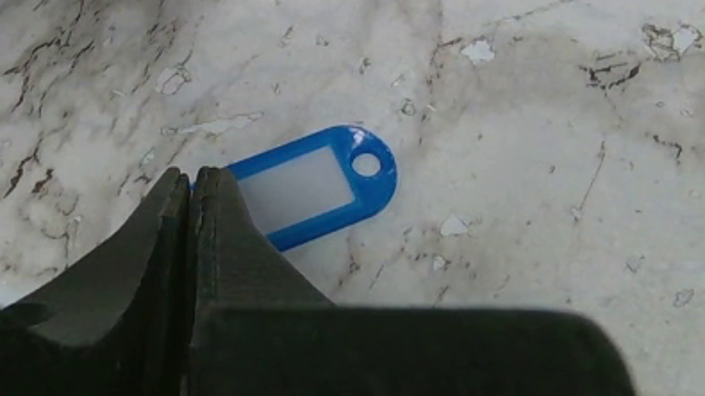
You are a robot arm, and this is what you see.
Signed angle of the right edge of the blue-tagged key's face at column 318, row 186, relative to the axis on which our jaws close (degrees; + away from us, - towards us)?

-7

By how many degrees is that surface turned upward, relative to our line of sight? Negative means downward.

22

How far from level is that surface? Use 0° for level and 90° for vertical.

1°.

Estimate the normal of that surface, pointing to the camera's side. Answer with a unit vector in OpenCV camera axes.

(0.04, -0.35, -0.93)

